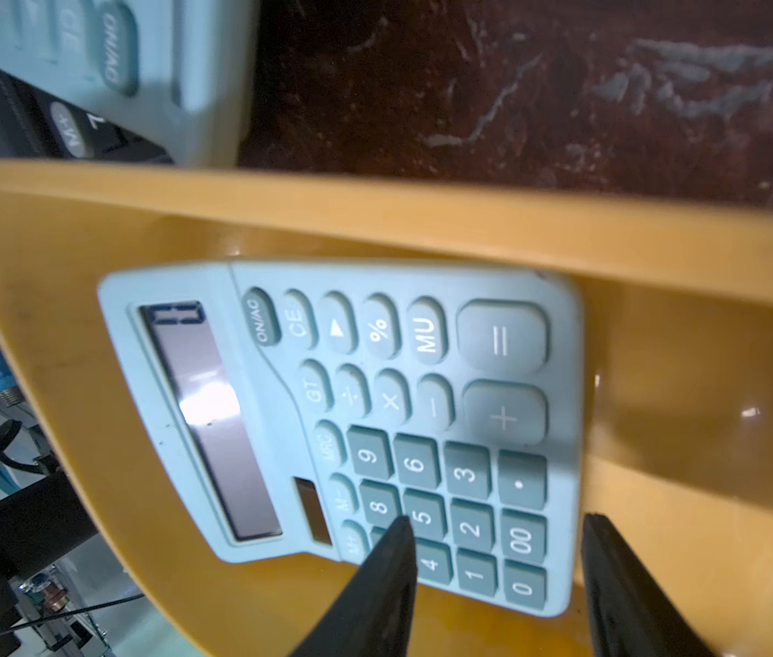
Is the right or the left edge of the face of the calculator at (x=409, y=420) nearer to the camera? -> Right.
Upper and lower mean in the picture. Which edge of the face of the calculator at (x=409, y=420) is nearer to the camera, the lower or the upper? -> Upper.
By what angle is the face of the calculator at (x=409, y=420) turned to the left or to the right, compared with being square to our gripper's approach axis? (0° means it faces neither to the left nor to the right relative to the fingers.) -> 15 deg left.
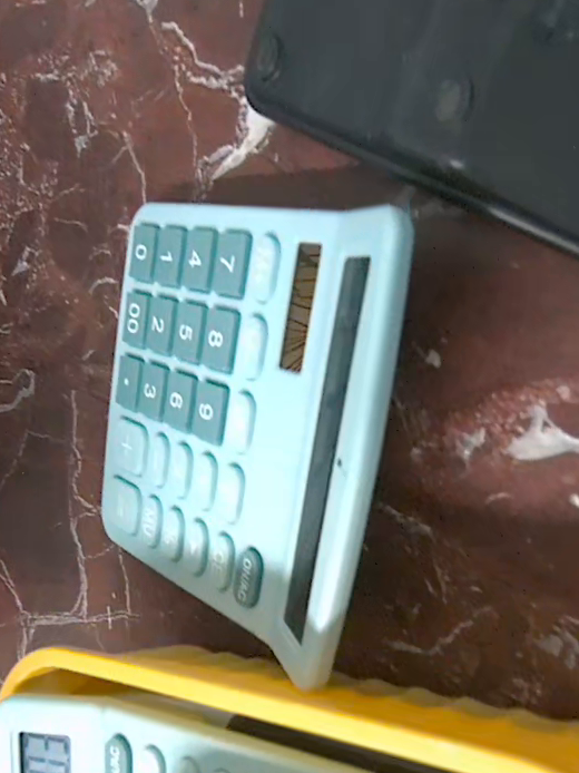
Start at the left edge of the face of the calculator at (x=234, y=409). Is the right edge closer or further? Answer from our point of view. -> Closer.
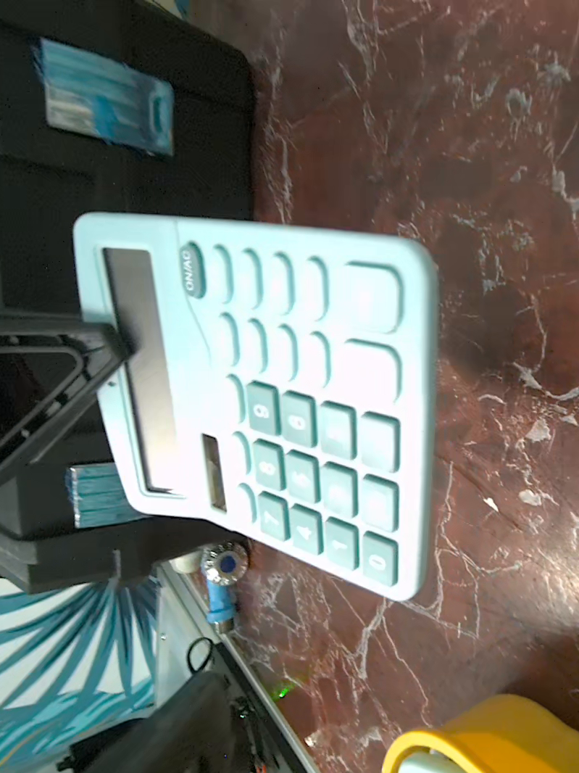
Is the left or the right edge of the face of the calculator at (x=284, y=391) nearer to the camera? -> Right.
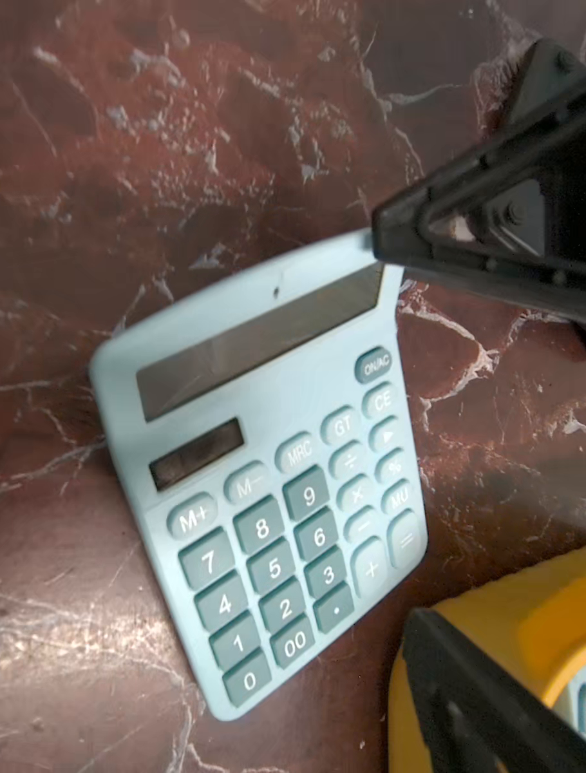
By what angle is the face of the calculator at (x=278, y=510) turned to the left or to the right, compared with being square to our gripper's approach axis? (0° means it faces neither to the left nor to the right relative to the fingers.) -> 27 deg right.
